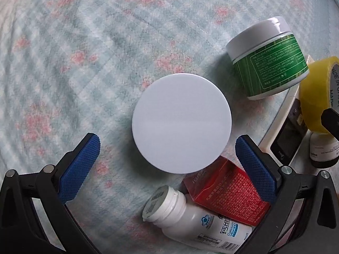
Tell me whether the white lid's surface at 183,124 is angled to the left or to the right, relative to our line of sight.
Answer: Right
